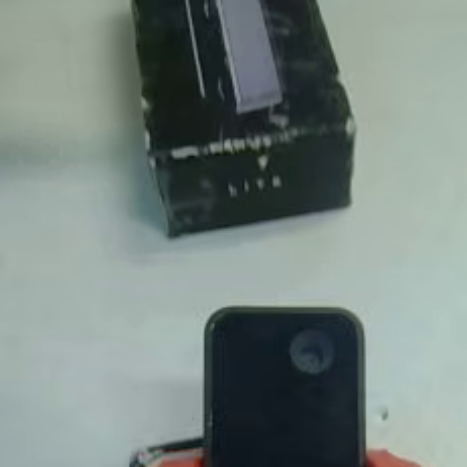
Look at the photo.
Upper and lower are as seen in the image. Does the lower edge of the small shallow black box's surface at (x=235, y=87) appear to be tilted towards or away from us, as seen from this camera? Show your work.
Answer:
Normal (right, down, forward): [-0.14, -0.71, -0.69]
Result: Towards
